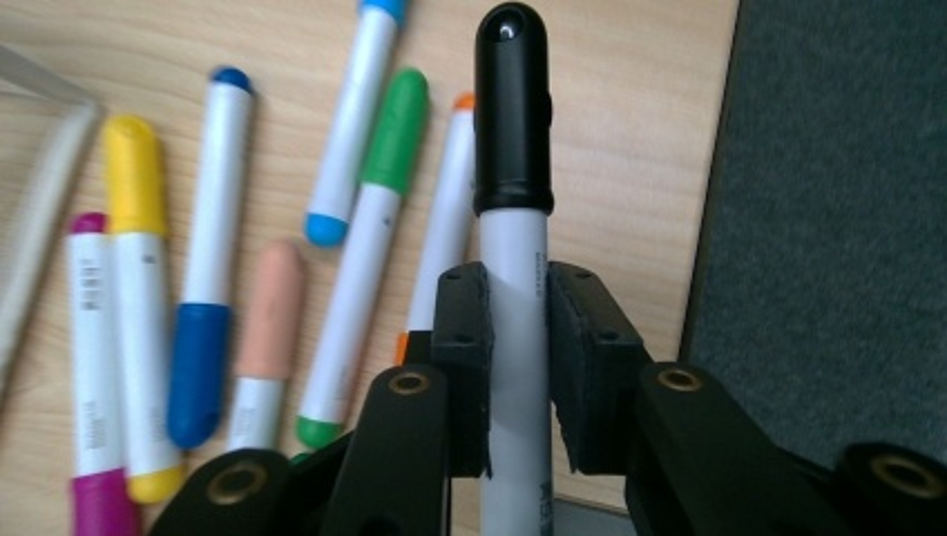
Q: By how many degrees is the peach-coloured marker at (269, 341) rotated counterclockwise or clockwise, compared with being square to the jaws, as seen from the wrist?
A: 8 degrees clockwise
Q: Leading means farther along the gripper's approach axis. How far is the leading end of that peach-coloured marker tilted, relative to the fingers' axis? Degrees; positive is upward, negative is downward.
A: 62
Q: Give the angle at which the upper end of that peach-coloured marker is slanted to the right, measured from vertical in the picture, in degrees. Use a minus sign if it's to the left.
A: 11
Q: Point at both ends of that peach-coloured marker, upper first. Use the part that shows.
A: (288, 240) and (248, 450)
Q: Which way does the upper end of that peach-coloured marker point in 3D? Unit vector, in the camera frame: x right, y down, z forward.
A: x=0.12, y=-0.98, z=0.17
